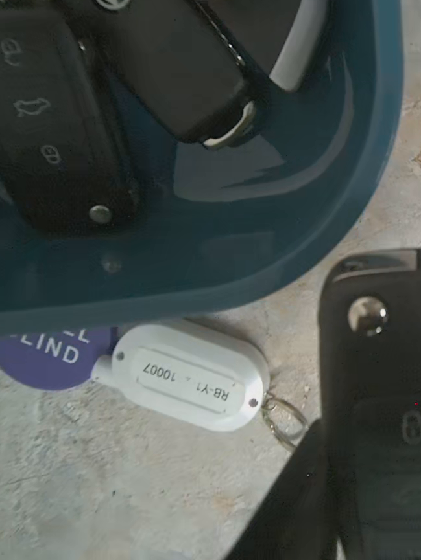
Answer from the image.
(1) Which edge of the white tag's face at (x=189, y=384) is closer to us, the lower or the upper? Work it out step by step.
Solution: Normal (right, down, forward): (-0.44, 0.32, -0.84)
Result: Upper.
